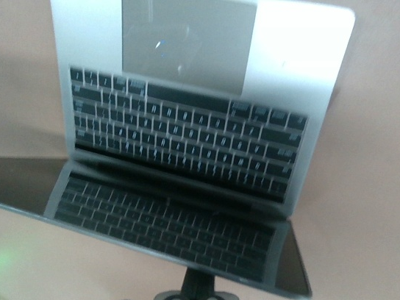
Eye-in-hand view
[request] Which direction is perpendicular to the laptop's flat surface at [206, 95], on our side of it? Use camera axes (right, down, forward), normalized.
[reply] x=-0.33, y=0.32, z=-0.88
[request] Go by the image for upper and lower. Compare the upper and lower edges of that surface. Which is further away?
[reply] The lower edge.
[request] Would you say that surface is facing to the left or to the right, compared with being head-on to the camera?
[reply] To the left.
